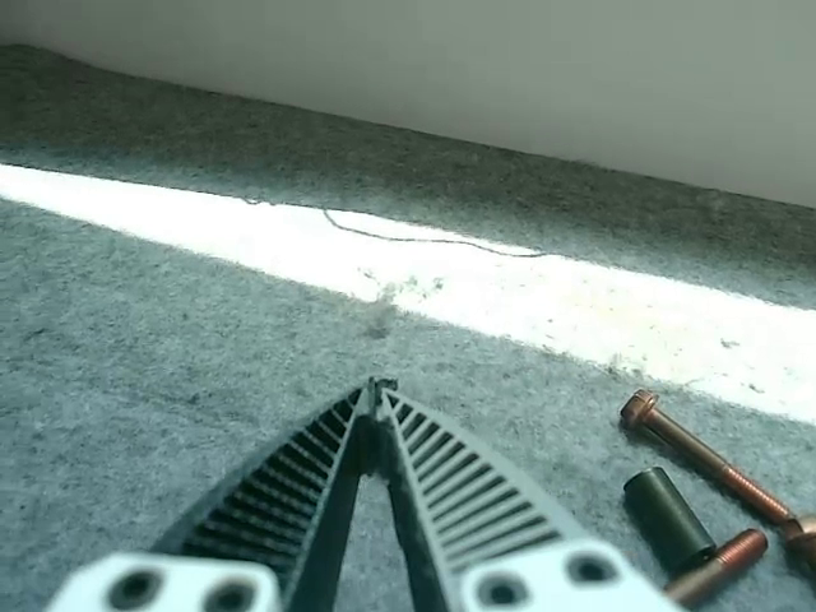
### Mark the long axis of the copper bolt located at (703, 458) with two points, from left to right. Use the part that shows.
(628, 401) and (788, 522)

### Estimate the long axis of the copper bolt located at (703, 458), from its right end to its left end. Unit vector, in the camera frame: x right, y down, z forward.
(-0.71, -0.58, 0.40)

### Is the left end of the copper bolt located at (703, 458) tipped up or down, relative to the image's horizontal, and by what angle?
up by 37 deg

